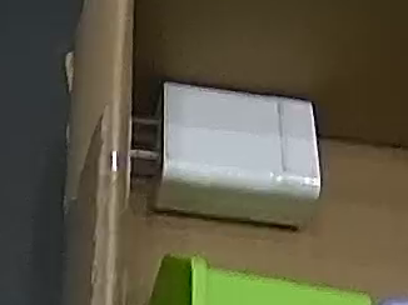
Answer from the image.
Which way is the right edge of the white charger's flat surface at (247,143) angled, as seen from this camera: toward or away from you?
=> Away.
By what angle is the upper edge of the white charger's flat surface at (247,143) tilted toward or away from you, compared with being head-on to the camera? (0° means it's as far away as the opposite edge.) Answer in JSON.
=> {"direction": "away", "degrees": 35}
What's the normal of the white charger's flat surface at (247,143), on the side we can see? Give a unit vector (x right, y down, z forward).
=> x=0.19, y=-0.55, z=-0.82
